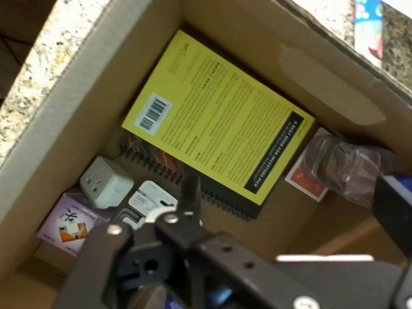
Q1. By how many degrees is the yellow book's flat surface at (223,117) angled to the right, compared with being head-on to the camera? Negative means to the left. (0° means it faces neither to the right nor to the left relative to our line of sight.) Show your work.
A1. Normal (right, down, forward): (0.07, 0.16, -0.99)
Result: 7

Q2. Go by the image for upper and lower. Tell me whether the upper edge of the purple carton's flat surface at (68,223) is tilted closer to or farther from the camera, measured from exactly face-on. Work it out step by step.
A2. Normal (right, down, forward): (0.08, 0.13, -0.99)
Result: closer

